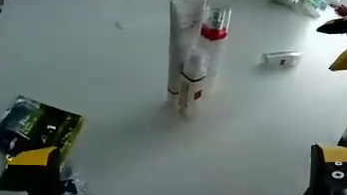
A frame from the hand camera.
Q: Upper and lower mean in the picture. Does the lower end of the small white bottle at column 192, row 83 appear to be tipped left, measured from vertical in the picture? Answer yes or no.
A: yes
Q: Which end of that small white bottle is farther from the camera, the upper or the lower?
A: lower
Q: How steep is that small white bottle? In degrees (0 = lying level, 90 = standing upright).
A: 85 degrees
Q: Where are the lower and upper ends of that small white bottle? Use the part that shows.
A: column 186, row 117 and column 198, row 49
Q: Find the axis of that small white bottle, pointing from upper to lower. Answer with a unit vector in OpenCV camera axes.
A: (-0.10, 0.78, 0.62)
